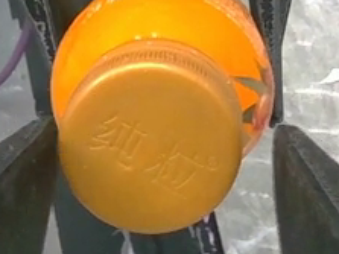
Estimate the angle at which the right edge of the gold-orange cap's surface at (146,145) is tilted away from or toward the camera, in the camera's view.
6 degrees toward
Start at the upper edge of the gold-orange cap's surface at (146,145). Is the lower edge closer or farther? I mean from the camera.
farther
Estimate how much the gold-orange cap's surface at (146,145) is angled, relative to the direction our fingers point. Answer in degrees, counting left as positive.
2
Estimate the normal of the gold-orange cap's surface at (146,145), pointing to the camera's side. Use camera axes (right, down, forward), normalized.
x=-0.06, y=0.26, z=-0.96
